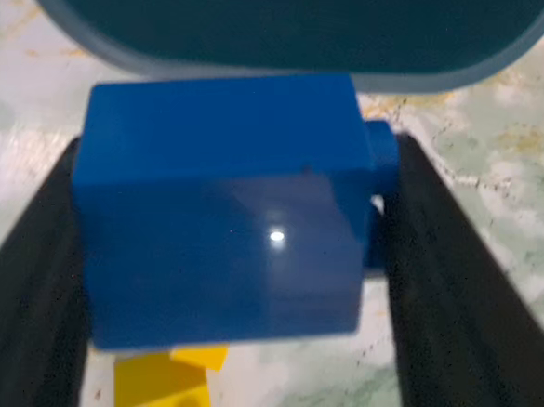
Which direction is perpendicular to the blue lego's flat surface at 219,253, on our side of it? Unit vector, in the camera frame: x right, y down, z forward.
(0.12, 0.71, -0.69)

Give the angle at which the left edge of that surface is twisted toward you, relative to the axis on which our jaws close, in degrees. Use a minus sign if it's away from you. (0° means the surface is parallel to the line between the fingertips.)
3

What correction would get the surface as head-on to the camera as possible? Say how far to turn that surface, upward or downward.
Turn it up by 49 degrees.

